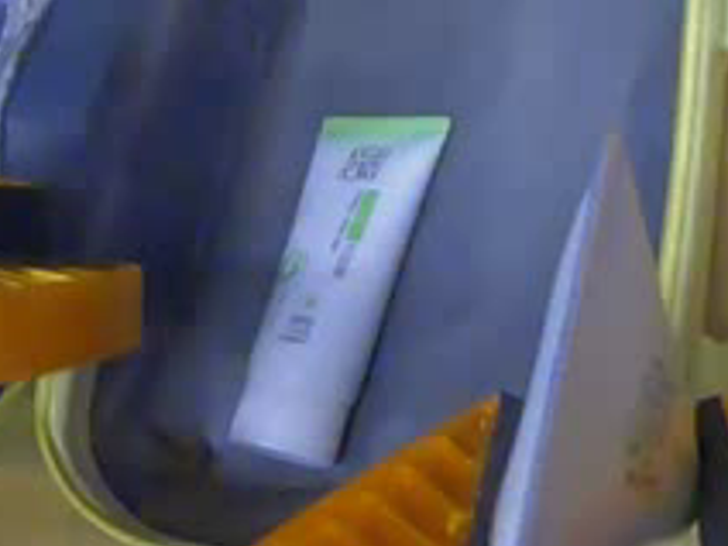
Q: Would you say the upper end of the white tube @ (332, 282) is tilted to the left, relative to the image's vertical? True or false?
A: false
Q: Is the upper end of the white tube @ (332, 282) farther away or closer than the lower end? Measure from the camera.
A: farther away
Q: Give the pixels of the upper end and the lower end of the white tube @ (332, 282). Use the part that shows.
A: (388, 102) and (280, 461)
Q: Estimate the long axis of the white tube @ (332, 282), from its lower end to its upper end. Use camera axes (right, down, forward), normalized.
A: (0.24, -0.92, 0.32)
